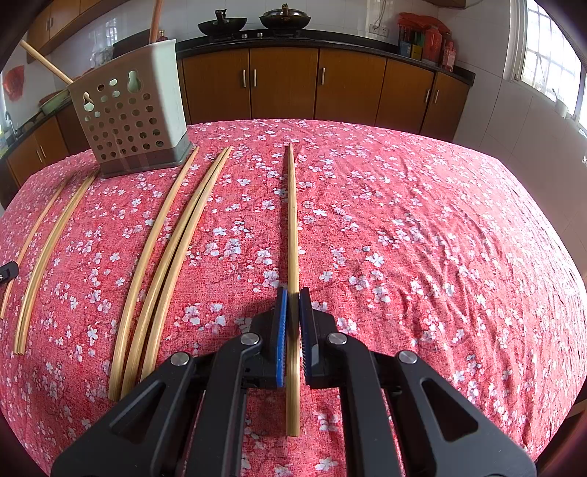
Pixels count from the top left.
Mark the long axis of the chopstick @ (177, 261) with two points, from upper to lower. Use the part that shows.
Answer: (230, 146) and (145, 381)
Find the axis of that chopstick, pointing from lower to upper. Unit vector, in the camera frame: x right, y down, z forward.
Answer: (0.04, -0.77, 0.63)
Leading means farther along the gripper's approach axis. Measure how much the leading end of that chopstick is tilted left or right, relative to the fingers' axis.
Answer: right by 3°
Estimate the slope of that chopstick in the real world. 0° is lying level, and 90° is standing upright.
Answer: 1°
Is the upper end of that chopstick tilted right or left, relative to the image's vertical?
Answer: right
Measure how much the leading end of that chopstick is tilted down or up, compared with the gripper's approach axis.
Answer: up by 36°
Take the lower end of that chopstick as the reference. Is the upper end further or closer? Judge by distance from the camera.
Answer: further
